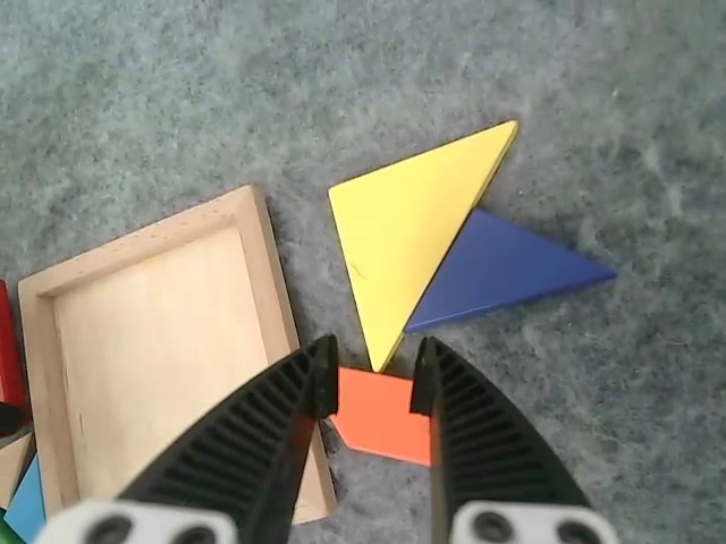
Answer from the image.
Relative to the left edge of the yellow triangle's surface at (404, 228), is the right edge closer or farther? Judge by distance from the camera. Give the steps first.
Normal (right, down, forward): x=-0.31, y=-0.10, z=-0.94
Result: Closer.

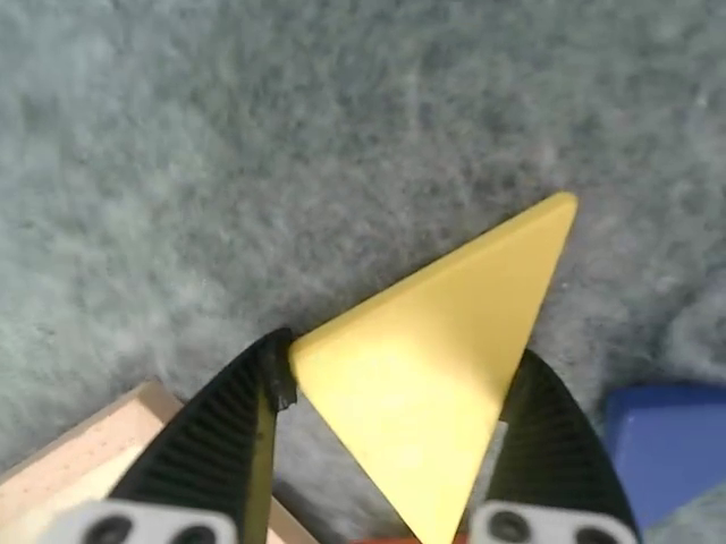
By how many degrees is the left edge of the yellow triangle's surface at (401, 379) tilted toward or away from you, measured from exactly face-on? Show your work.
Normal (right, down, forward): x=-0.11, y=0.41, z=-0.91
Result: 3° away from me.

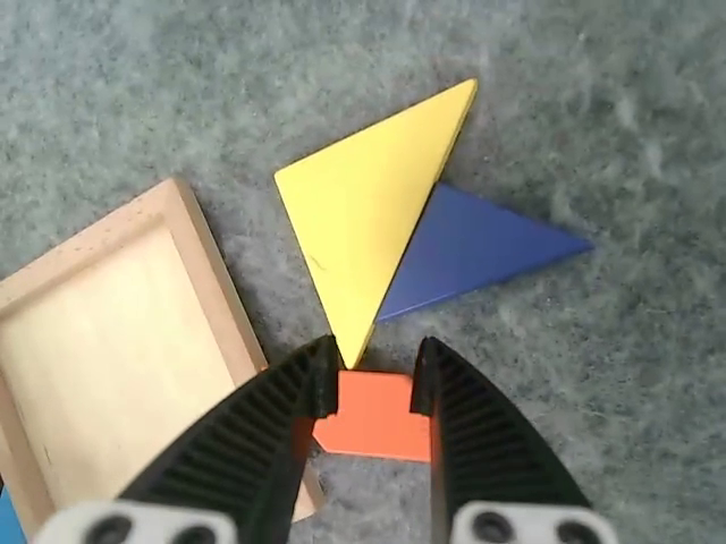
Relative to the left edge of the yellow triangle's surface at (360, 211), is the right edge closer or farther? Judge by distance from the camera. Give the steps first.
Normal (right, down, forward): x=-0.27, y=0.06, z=-0.96
Result: Closer.

